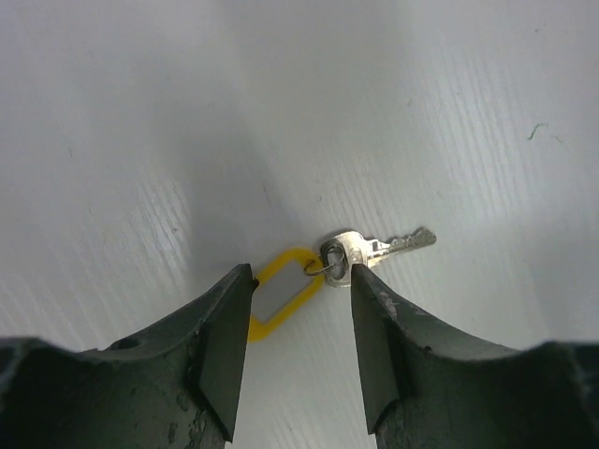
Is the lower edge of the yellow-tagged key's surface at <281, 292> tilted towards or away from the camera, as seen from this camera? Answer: Away.
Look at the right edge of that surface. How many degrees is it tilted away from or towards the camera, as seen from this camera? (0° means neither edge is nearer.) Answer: 6° away.
